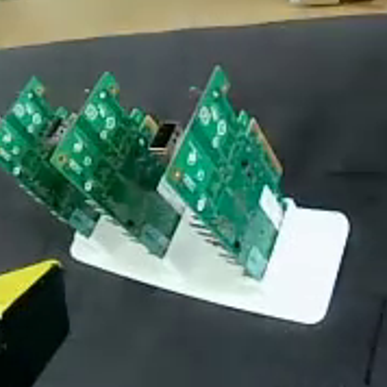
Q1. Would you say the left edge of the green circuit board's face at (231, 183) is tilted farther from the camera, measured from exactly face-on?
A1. nope

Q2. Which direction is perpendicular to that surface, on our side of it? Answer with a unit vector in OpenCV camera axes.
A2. [0.81, 0.11, -0.57]

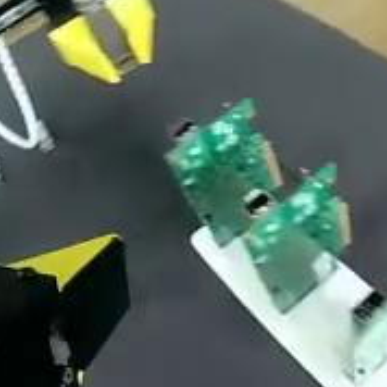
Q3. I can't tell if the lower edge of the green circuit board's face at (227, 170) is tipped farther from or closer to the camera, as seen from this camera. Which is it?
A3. farther

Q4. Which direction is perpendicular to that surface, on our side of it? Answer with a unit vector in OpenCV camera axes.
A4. [0.52, 0.57, -0.64]

